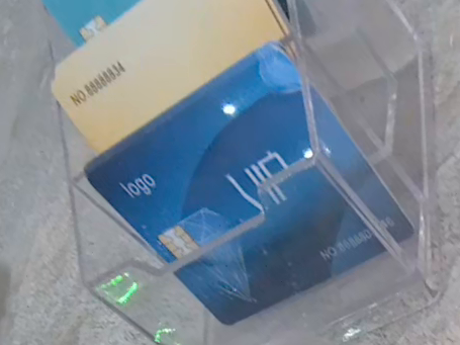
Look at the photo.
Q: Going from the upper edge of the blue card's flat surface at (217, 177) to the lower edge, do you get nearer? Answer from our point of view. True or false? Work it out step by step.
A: Normal (right, down, forward): (-0.49, 0.43, -0.76)
Result: False
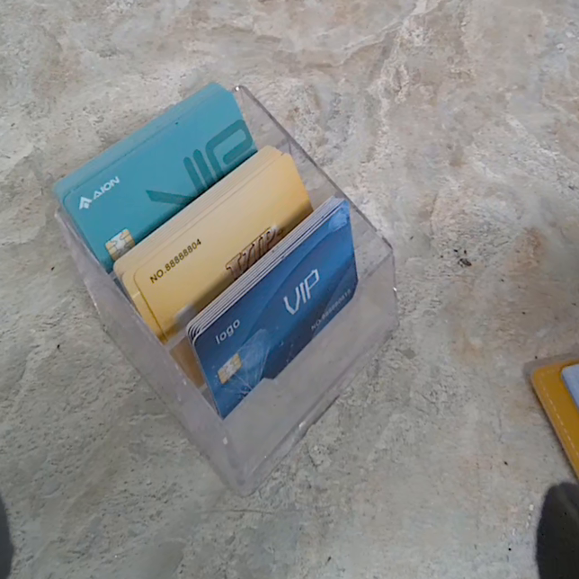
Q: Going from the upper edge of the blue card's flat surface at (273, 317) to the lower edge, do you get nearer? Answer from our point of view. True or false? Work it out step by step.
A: Normal (right, down, forward): (0.70, 0.44, -0.57)
Result: False
